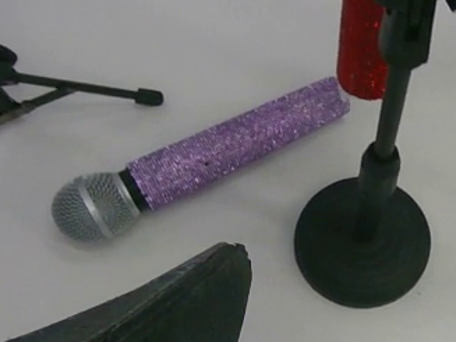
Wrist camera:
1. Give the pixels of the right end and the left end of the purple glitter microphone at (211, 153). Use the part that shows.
(343, 90) and (58, 227)
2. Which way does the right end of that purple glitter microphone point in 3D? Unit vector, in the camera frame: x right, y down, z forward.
[0.87, -0.46, 0.18]
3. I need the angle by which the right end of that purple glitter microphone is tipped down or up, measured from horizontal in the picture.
26 degrees up
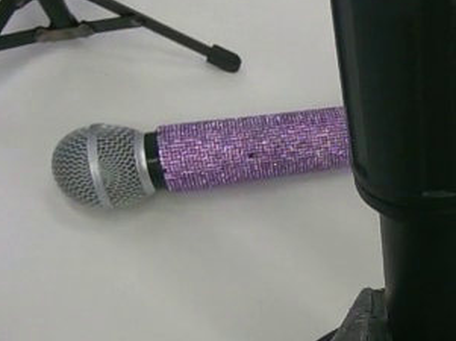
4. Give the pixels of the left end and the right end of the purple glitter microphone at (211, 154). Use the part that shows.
(54, 177) and (348, 135)
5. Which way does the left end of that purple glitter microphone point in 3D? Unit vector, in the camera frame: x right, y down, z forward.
[-0.98, 0.18, 0.00]
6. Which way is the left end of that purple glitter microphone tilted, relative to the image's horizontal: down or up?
Down
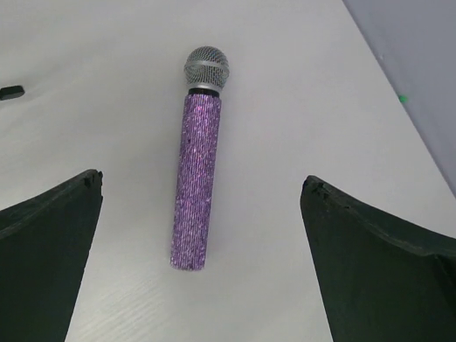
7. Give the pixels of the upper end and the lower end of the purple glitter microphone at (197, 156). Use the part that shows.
(209, 46) and (186, 270)
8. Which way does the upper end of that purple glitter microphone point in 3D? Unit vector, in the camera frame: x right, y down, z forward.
[0.10, -1.00, 0.02]
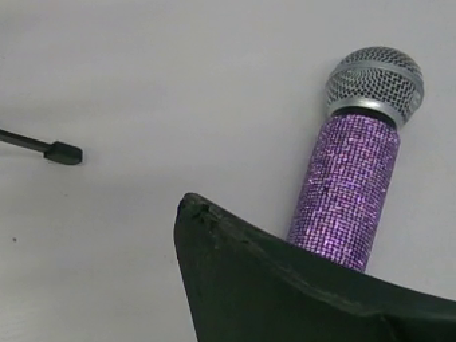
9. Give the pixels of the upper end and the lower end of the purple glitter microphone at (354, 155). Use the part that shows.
(382, 47) and (326, 260)
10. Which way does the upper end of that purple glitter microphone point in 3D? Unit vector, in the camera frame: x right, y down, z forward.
[0.29, -0.86, 0.41]
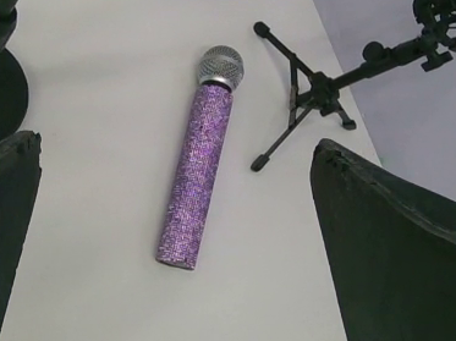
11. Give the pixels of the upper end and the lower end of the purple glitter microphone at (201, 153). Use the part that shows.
(228, 47) and (172, 265)
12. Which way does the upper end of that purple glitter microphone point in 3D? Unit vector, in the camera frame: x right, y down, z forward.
[0.22, -0.92, 0.32]
